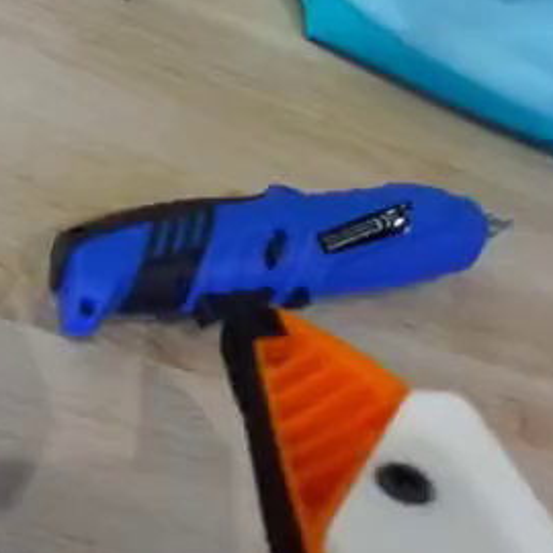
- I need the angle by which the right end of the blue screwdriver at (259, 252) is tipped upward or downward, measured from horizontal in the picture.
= 6° up
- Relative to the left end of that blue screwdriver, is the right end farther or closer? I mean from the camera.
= farther
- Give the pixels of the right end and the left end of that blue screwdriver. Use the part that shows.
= (507, 226) and (50, 273)
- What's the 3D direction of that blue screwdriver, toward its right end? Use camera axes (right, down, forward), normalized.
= [0.85, -0.10, 0.52]
